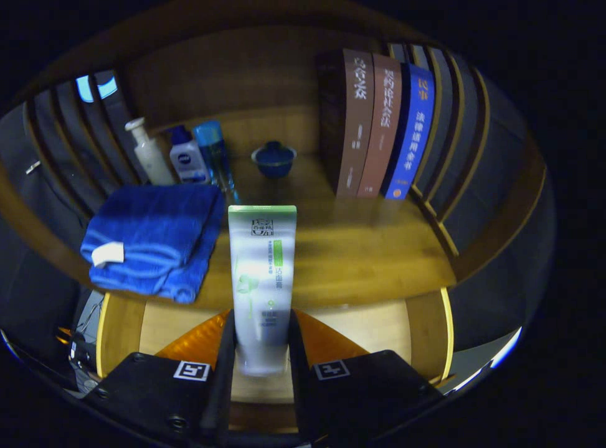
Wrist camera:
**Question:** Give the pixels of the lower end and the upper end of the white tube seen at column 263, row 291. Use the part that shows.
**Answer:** column 260, row 376 and column 265, row 205

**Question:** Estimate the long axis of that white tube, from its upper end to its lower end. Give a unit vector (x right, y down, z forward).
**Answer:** [-0.03, 1.00, 0.03]

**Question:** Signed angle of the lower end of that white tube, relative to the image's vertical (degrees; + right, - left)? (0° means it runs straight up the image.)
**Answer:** -1

